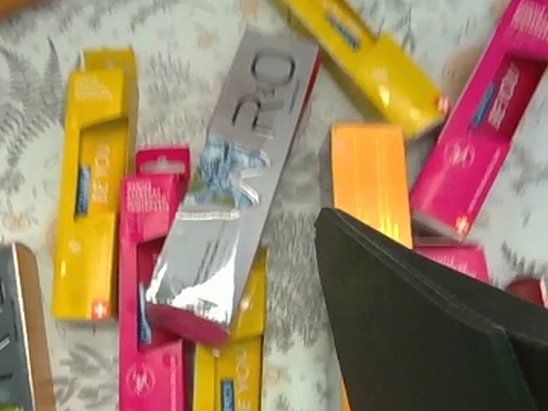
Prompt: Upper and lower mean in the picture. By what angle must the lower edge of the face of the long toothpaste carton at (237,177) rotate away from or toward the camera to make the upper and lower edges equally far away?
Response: turn it away from the camera by 30°

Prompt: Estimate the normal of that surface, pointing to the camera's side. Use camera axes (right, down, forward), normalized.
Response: [0.07, -0.47, -0.88]

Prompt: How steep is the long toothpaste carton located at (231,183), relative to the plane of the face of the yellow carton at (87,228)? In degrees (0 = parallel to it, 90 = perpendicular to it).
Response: 14°

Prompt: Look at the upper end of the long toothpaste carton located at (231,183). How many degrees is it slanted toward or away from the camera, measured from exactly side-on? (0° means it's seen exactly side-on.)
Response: away by 31°

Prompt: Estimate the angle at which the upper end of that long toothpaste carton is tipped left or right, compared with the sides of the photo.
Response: right by 22°

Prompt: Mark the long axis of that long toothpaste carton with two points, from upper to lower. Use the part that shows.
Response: (290,34) and (172,332)

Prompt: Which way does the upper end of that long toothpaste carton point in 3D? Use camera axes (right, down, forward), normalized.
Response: [0.29, -0.83, 0.47]

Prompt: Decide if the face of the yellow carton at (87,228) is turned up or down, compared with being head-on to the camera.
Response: up

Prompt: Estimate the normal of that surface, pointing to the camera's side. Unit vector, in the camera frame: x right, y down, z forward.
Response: [0.02, -0.24, -0.97]

